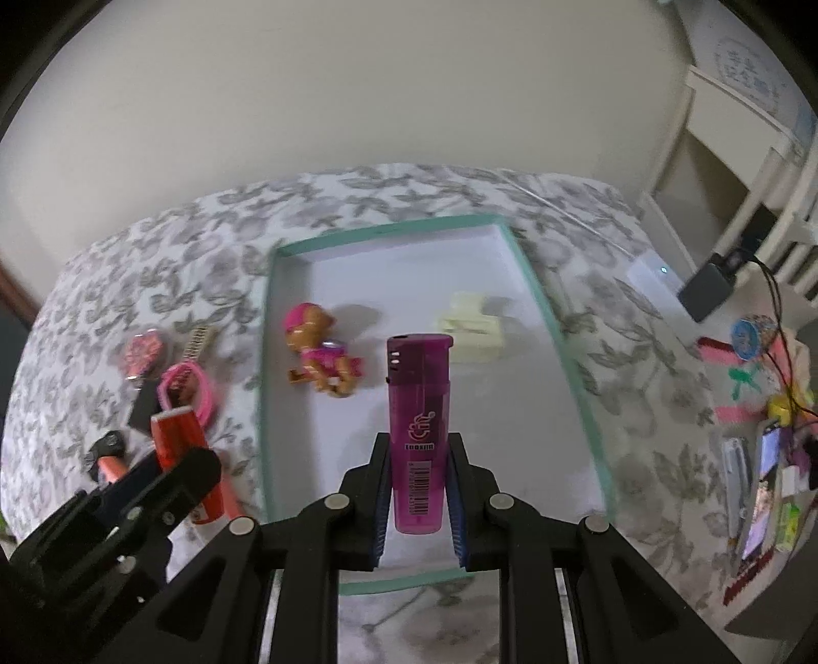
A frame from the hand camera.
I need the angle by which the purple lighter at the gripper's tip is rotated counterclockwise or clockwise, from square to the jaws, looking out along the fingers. 0°
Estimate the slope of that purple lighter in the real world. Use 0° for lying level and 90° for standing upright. 40°
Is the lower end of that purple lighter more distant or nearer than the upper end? More distant
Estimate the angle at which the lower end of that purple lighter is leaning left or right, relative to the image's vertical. 0°
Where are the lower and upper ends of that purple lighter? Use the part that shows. (418, 534) and (418, 333)
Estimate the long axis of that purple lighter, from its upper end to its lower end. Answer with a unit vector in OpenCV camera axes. (0.01, 0.99, 0.15)
